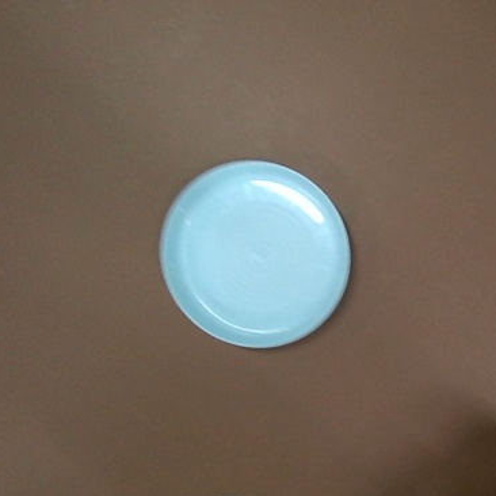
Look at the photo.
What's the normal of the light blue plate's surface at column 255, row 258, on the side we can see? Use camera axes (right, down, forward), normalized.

(-0.27, -0.04, -0.96)

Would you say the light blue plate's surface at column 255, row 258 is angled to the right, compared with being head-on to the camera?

no

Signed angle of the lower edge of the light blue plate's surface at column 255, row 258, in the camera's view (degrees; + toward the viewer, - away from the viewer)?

1

